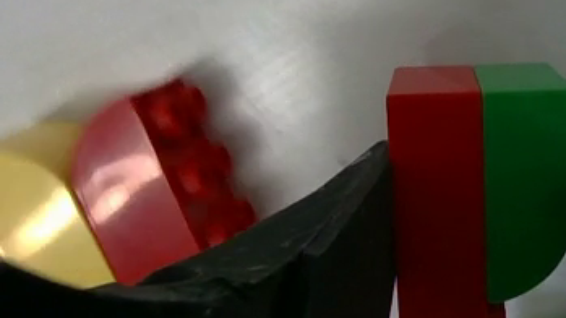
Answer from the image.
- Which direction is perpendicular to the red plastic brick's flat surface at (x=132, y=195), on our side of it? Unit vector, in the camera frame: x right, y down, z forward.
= (-0.17, 0.24, -0.96)
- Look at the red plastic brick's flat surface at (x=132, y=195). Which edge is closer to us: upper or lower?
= Upper
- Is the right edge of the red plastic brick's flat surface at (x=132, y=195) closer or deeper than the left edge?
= Closer
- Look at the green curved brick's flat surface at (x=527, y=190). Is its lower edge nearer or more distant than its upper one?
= More distant
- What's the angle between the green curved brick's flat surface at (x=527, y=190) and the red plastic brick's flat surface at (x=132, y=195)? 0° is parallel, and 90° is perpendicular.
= 2°
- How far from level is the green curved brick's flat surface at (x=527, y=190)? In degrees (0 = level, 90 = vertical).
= 1°
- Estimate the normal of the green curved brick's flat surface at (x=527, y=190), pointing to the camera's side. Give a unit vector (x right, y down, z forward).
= (-0.18, 0.27, -0.95)
